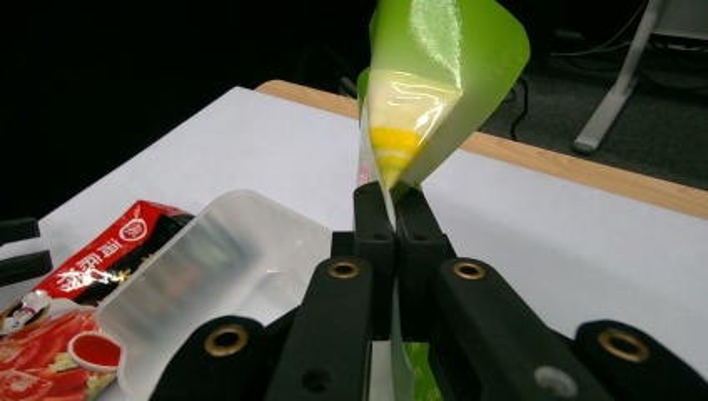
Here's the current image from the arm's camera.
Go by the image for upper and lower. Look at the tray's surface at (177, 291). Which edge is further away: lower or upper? lower
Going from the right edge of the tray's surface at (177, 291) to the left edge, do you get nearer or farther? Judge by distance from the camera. nearer
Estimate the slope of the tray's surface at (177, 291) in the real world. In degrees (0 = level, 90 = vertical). 87°
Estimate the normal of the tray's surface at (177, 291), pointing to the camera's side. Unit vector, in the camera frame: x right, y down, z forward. [0.83, 0.33, -0.45]
